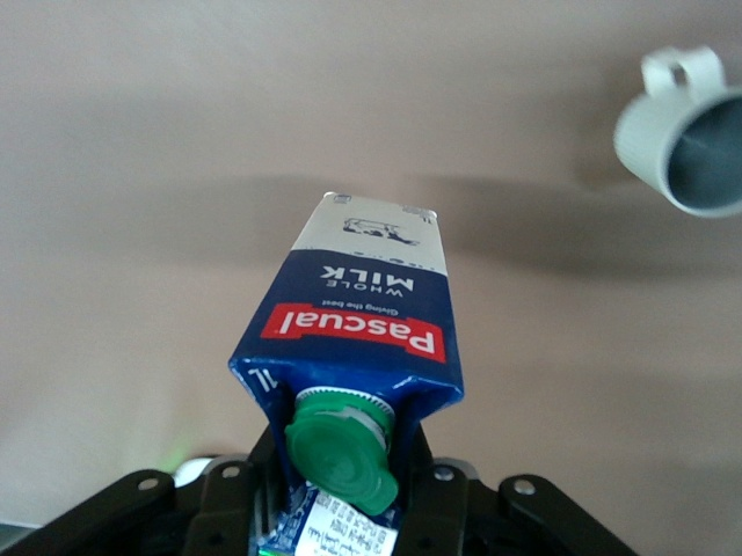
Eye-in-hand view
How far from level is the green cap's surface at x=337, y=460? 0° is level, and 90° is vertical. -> 9°
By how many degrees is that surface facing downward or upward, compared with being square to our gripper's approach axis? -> Downward by 20°
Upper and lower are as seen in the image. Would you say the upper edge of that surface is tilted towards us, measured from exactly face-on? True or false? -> True
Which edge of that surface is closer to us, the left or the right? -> The right edge
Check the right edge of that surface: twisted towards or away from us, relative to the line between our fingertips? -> Towards us
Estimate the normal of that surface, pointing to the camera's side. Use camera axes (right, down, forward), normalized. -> (-0.28, 0.40, -0.87)
